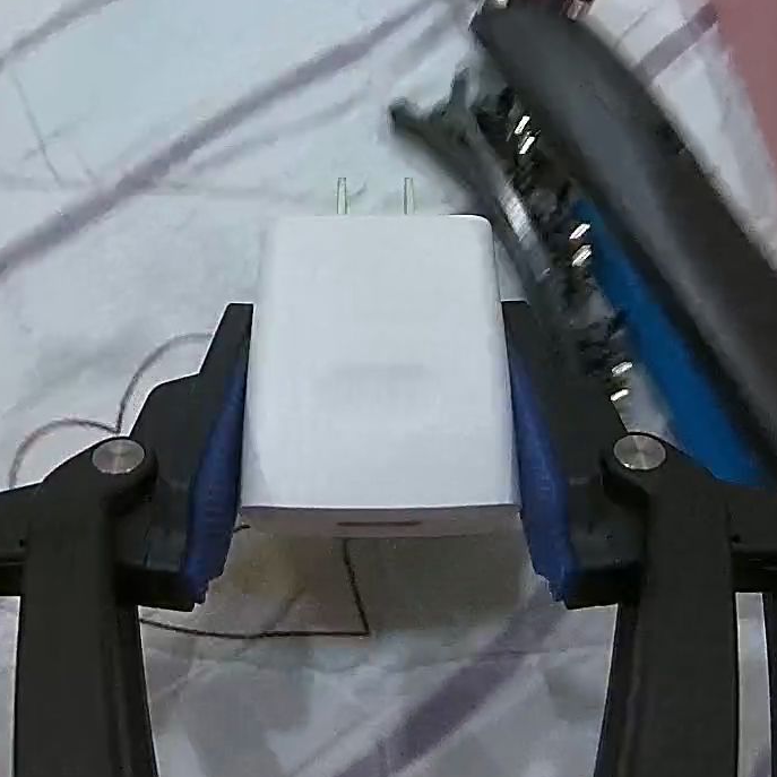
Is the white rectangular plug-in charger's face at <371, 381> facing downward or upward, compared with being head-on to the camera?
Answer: Up.
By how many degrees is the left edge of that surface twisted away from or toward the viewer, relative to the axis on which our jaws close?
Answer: 0 deg.
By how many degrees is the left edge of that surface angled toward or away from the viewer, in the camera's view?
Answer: 1 deg toward.
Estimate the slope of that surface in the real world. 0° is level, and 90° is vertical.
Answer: 3 deg.
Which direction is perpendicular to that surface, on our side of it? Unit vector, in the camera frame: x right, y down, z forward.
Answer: x=0.04, y=-0.40, z=-0.91
